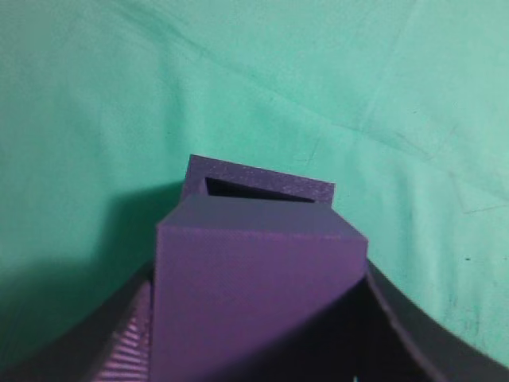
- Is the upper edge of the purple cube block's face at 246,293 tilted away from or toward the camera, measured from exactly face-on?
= Toward the camera
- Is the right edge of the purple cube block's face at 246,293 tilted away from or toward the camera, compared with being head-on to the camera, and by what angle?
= Away from the camera by 3 degrees
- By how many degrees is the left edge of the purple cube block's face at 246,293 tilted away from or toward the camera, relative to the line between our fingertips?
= Toward the camera by 2 degrees
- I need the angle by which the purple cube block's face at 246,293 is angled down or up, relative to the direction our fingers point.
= Up by 17 degrees
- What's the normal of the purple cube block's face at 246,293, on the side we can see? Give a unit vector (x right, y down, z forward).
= [0.06, 0.17, -0.98]
